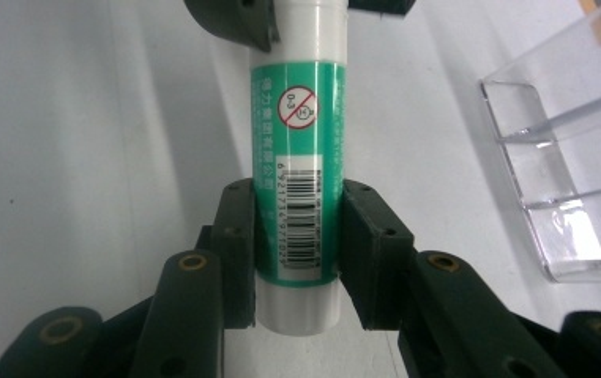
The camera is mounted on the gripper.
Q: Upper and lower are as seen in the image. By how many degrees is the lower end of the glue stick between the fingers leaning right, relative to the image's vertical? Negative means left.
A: -1
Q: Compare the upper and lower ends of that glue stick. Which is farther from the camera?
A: lower
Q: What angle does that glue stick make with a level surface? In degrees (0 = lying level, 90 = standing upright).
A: 25°
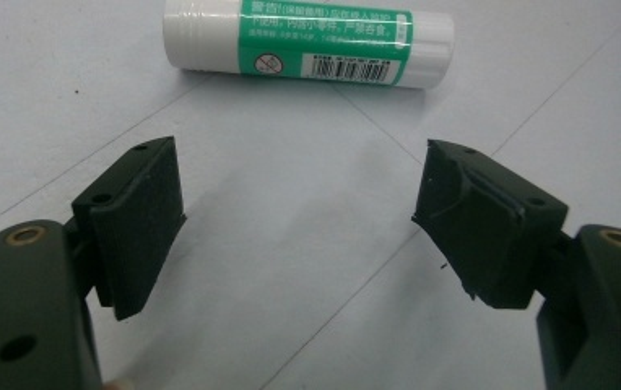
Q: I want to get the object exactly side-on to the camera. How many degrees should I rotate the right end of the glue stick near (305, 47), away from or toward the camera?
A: turn it 1° toward the camera
